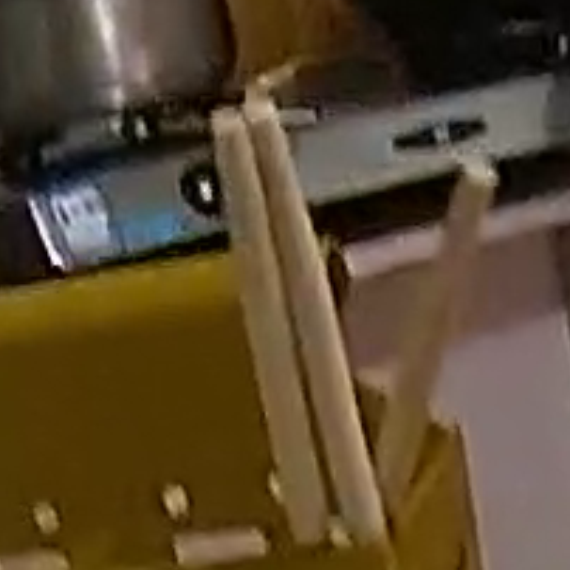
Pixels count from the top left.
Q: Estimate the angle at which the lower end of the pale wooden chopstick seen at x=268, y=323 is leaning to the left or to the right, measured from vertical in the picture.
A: To the right by 10°
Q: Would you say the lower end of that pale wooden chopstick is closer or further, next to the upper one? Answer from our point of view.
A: Further
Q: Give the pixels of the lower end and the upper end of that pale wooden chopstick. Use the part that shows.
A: x=310, y=544 and x=230, y=102
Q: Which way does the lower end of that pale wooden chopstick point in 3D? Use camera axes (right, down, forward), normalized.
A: (0.14, 0.81, 0.57)
